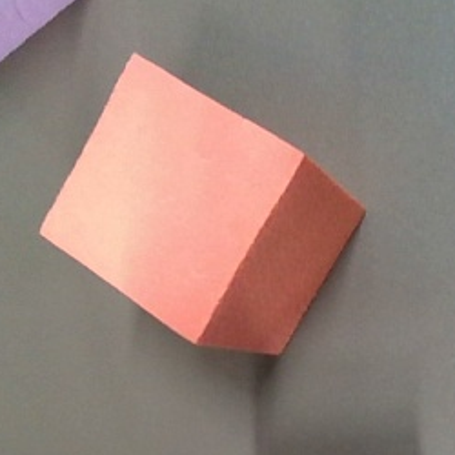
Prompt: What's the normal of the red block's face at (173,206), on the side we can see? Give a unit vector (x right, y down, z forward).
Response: (-0.42, -0.19, -0.89)

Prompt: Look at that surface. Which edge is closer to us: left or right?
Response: the right edge

